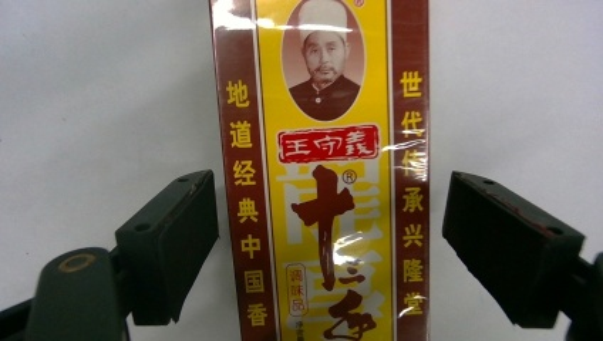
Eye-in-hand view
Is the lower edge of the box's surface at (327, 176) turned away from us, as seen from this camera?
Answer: Yes.
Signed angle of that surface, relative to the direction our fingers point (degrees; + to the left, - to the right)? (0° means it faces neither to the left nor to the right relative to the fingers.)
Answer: -1
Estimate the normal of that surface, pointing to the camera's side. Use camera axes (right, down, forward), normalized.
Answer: (0.02, 0.13, -0.99)
